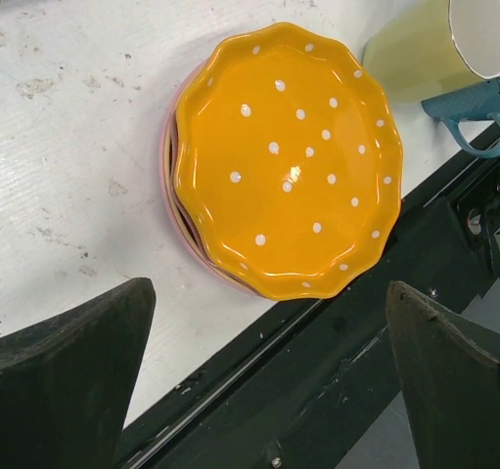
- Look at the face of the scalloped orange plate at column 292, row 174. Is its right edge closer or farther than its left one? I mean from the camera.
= farther
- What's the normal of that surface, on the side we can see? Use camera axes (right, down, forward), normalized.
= [0.46, 0.01, -0.89]
